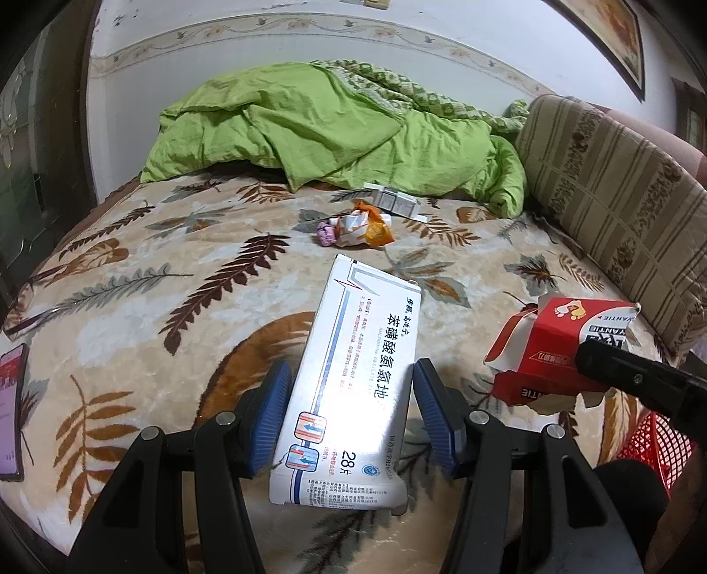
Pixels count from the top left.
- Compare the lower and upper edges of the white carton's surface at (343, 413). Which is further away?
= upper
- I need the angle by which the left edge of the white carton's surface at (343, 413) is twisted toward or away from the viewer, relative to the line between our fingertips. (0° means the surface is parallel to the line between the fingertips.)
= 15° toward
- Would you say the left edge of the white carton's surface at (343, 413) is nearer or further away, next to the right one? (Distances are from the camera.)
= nearer
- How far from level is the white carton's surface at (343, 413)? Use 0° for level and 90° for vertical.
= 19°
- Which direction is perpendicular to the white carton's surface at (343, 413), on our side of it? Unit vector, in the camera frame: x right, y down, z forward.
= (0.28, -0.56, -0.78)
